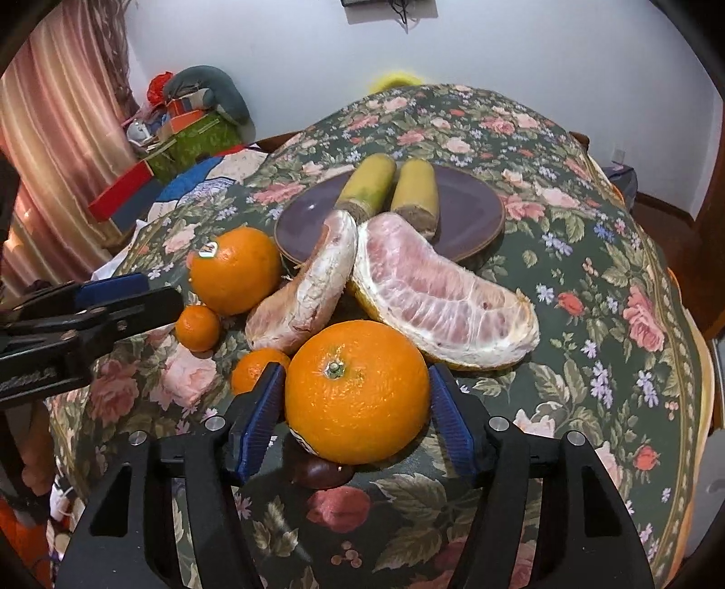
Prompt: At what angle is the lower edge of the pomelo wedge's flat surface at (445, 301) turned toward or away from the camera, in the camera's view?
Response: 20° toward

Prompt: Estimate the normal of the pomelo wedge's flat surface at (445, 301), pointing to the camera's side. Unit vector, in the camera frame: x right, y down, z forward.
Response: x=-0.12, y=-0.36, z=-0.93

